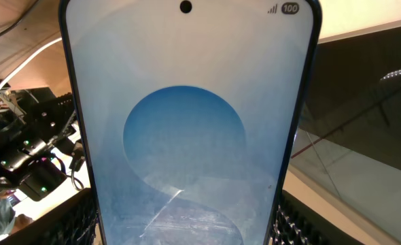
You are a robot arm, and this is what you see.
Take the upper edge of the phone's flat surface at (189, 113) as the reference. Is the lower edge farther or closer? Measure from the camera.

Farther

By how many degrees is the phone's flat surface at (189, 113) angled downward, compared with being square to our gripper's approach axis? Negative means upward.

-7

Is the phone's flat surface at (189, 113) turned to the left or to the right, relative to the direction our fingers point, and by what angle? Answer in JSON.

{"direction": "left", "degrees": 2}

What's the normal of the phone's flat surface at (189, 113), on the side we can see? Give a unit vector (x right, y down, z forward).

[0.02, 0.32, -0.95]

